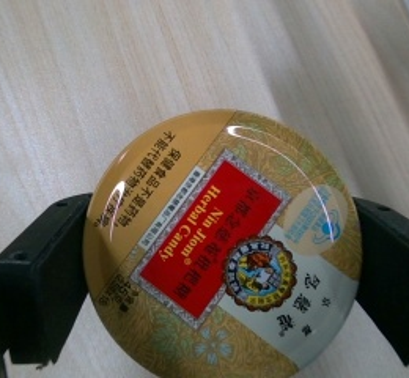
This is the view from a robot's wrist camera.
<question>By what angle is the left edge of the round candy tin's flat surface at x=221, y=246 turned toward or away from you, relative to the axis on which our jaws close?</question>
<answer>away by 1 degree</answer>
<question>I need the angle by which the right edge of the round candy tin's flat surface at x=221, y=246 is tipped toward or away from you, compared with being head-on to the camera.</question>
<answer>away by 6 degrees</answer>
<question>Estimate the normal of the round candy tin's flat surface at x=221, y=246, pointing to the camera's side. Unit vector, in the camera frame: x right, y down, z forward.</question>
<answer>x=0.06, y=-0.13, z=-0.99</answer>
